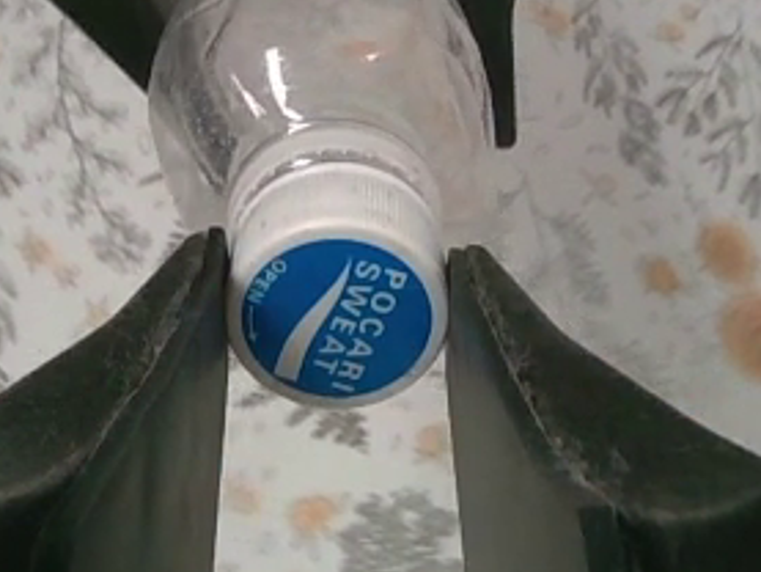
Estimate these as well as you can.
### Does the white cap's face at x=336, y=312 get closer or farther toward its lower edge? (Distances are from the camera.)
farther

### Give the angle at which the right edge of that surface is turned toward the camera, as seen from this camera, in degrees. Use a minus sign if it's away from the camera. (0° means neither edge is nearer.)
-2

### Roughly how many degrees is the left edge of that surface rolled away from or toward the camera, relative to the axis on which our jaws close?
toward by 3°

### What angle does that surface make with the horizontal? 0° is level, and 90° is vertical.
46°

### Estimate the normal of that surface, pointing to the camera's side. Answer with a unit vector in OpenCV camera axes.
(0.07, 0.45, -0.89)

